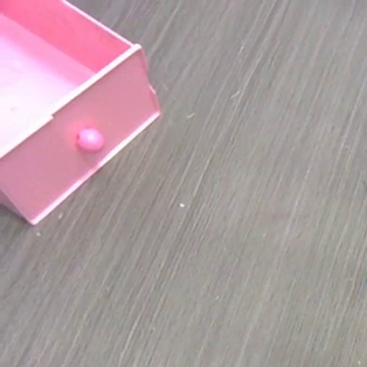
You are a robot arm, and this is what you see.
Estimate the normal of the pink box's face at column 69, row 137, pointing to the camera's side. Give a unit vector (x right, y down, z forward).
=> (0.76, 0.49, -0.43)
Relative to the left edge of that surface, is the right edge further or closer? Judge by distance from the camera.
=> further
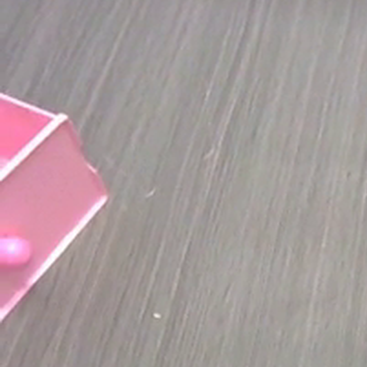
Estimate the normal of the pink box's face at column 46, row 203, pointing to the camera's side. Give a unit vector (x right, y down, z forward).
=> (0.83, 0.34, -0.44)
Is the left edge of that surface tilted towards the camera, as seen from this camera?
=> yes
